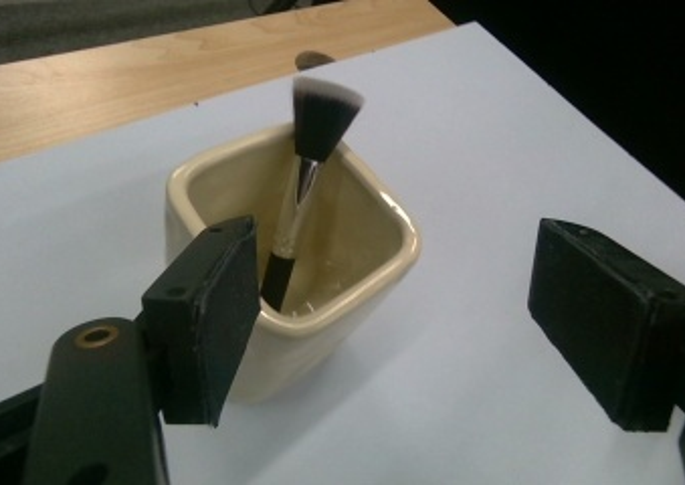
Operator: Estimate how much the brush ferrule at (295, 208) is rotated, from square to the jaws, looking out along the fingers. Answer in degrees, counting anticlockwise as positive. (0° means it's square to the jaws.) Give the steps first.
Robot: Ends: lower (280, 256); upper (310, 159)
Axis, upper to lower (right, down, forward): x=-0.31, y=0.89, z=0.33
Fingers: x=0.02, y=-0.30, z=0.95
Result: -19
